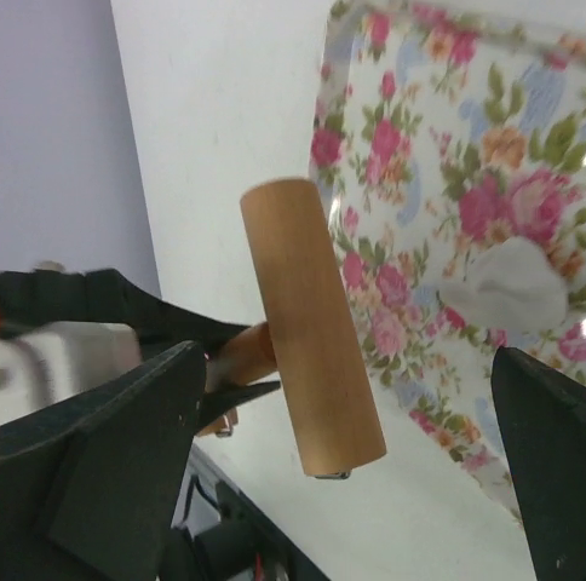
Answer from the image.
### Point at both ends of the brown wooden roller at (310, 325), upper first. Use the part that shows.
(275, 181) and (346, 472)

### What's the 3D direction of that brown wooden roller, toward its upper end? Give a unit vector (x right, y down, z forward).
[-0.23, -0.95, 0.21]

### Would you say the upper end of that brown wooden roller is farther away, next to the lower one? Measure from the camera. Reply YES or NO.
YES

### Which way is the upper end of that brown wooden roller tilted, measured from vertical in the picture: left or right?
Left

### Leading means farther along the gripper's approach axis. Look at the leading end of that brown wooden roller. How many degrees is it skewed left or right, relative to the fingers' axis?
17 degrees left

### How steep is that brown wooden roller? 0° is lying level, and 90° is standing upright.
5 degrees

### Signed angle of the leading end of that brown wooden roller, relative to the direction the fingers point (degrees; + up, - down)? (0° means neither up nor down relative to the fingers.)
29

